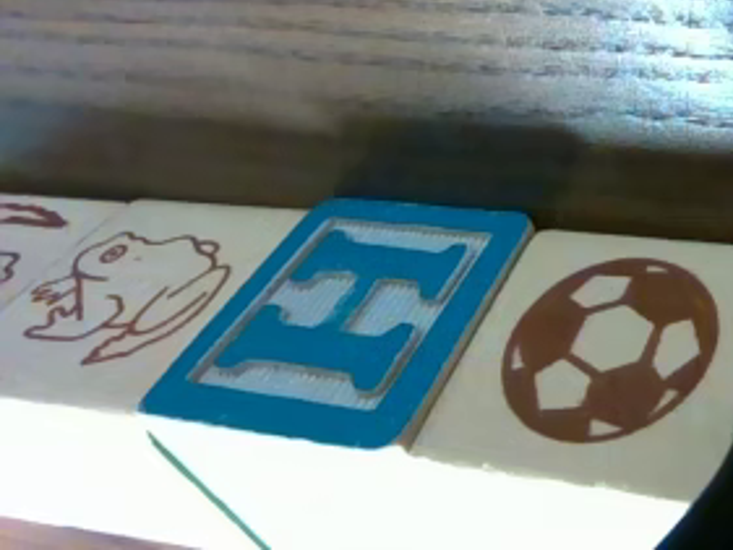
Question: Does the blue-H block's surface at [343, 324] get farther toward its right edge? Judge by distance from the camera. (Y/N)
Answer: N

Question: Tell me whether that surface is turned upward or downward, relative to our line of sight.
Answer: up

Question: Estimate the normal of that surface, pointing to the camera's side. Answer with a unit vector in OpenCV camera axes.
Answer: [-0.48, -0.55, -0.69]

